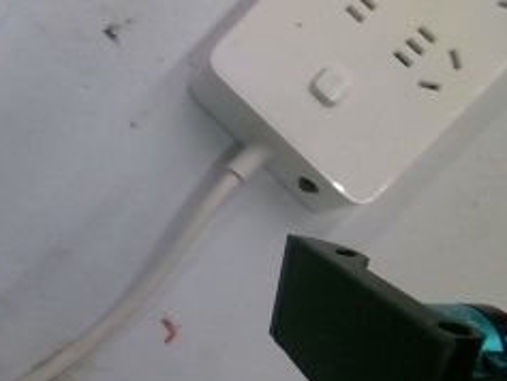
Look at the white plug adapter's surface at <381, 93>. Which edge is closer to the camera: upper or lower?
the lower edge
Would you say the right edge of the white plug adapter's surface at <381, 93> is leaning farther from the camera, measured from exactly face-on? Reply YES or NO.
YES
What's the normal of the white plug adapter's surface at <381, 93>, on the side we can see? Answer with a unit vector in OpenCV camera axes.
[0.37, -0.13, -0.92]
